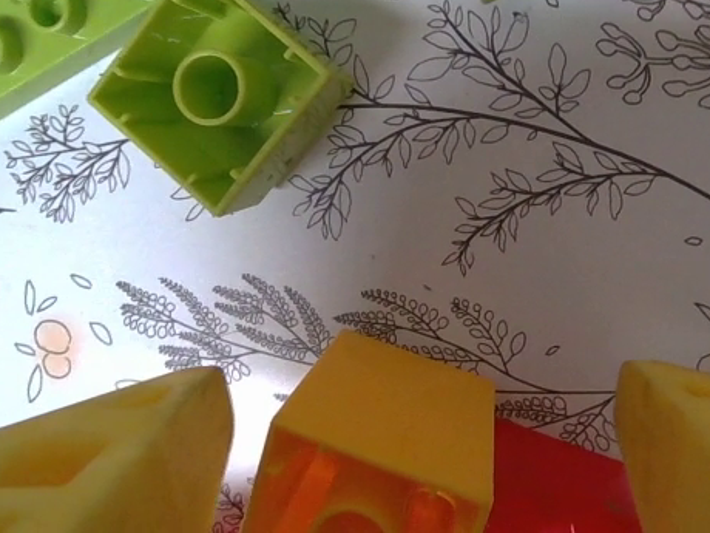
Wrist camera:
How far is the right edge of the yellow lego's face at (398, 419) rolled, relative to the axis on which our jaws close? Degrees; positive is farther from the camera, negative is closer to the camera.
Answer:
16
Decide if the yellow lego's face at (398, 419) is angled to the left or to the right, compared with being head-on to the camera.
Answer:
Right
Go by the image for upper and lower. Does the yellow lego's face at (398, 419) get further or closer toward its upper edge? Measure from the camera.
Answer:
Further
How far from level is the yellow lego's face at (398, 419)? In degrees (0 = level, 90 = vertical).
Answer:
87°
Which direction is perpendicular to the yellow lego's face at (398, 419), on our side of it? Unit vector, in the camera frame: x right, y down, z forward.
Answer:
(0.24, -0.94, -0.23)
